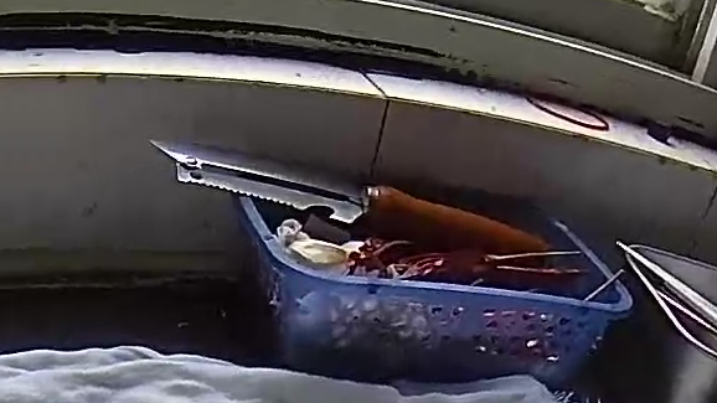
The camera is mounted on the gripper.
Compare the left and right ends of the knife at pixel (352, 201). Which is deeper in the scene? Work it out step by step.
Ends: left (149, 158); right (550, 261)
Axis, right to left (right, down, forward): x=-0.94, y=-0.24, z=-0.26
Result: the right end
